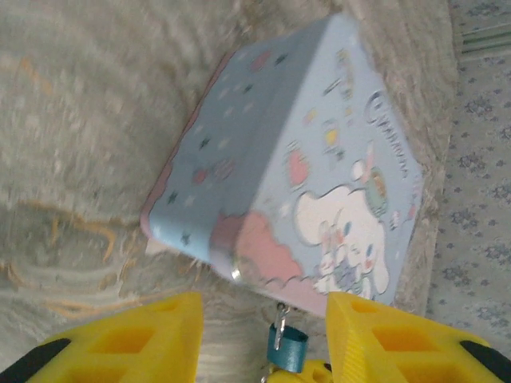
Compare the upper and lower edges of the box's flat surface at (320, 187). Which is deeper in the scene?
Lower.
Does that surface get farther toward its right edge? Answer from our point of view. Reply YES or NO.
YES
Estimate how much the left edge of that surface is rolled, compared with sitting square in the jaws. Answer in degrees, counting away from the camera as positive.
-46
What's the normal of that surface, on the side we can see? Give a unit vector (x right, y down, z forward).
[0.70, 0.13, -0.70]
